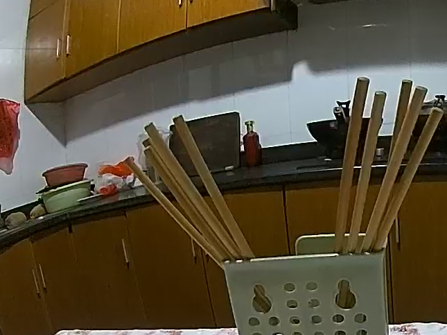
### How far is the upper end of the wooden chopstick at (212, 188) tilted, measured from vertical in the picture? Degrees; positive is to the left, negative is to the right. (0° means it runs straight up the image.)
27

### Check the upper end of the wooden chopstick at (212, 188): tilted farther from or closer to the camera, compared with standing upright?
closer to the camera

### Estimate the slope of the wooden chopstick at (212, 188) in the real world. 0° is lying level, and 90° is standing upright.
67°

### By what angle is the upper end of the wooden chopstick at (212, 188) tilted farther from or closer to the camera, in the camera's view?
14° closer to the camera

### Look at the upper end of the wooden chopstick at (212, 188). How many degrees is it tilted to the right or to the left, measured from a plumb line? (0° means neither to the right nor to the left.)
21° to the left

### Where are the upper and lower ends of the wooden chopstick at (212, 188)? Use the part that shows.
(176, 116) and (250, 259)

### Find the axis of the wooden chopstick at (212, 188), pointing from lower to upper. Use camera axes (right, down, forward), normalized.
x=-0.46, y=-0.87, z=-0.20

